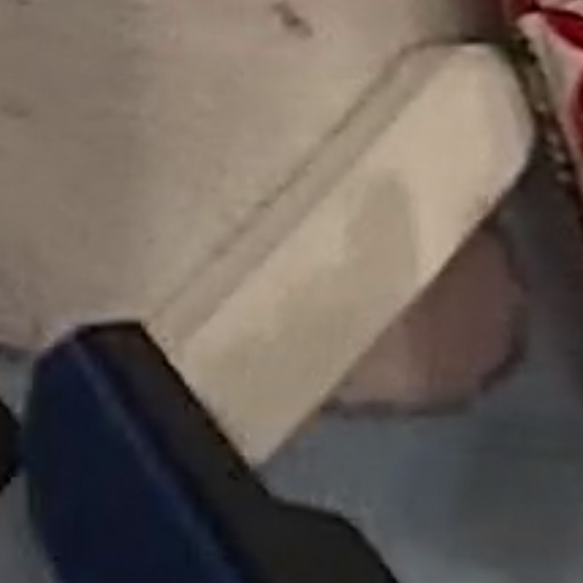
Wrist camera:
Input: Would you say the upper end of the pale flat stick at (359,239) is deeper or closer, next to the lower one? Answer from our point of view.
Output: Deeper.
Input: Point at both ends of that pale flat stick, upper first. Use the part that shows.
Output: (509,61) and (201,409)
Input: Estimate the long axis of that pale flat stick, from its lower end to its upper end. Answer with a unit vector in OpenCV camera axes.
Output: [0.62, -0.64, 0.46]
